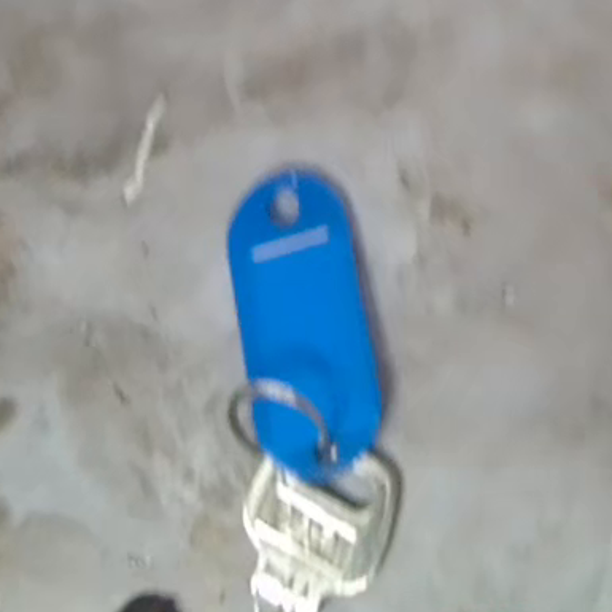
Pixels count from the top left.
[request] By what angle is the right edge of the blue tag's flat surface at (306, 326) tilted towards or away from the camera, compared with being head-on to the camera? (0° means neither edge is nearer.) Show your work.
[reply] Normal (right, down, forward): (-0.35, -0.08, -0.93)
Result: 20 deg towards.
